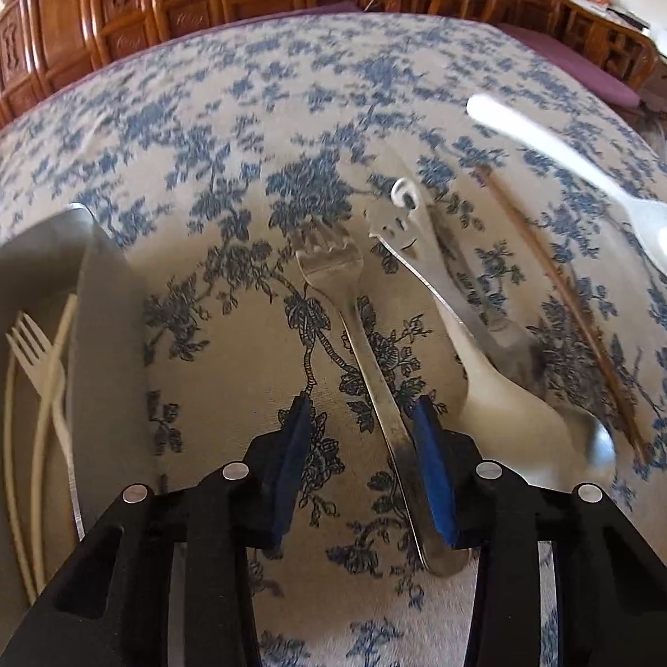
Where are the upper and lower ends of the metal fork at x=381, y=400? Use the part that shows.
x=319, y=220 and x=444, y=577
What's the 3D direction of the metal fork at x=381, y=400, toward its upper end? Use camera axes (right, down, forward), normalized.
x=-0.27, y=-0.87, z=0.41
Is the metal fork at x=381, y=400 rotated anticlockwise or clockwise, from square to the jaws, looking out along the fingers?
Anticlockwise.
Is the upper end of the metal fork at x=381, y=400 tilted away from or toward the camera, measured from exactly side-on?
Away.
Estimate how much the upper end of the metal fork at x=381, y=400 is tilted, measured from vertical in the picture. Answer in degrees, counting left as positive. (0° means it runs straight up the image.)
19
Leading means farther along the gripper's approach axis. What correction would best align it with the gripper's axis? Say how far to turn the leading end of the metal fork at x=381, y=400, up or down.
Turn it 48° down.
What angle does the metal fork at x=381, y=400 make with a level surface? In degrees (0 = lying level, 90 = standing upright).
0°.
